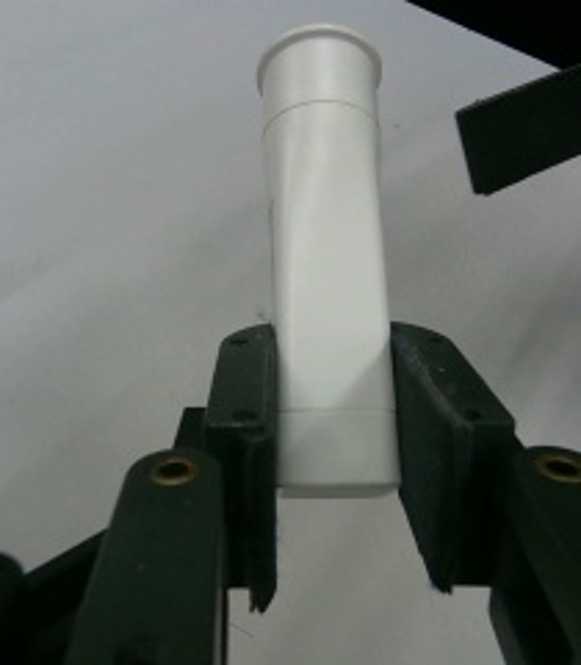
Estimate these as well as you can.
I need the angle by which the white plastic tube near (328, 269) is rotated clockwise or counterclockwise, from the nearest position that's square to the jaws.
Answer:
CCW by 2 deg
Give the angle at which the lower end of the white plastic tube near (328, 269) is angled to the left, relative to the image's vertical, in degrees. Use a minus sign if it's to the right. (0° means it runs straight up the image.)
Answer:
-3
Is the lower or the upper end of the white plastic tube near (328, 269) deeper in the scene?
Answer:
upper
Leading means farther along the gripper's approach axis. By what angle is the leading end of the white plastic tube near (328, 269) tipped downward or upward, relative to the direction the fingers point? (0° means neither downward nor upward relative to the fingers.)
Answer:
up by 52 deg
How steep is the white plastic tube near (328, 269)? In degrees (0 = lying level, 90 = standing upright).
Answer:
19 deg
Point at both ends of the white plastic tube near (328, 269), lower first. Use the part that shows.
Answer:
(341, 495) and (314, 25)
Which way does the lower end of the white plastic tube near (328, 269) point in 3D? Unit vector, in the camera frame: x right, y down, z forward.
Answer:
[0.03, 0.93, -0.36]
